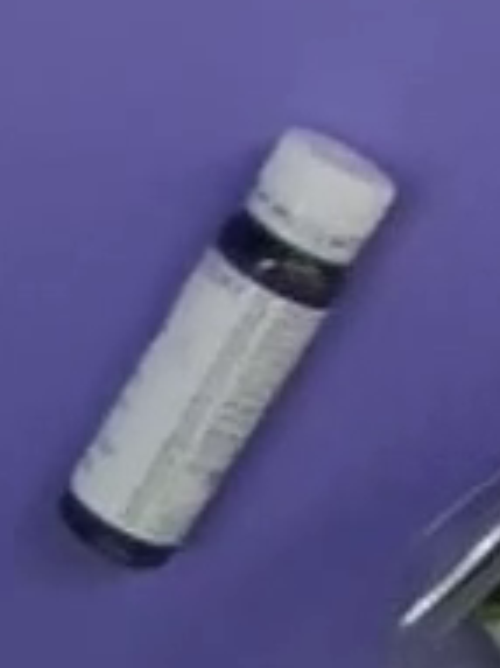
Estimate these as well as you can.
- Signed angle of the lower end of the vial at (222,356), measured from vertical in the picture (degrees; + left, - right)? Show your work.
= Ends: lower (104,555); upper (347,146)
Result: 31
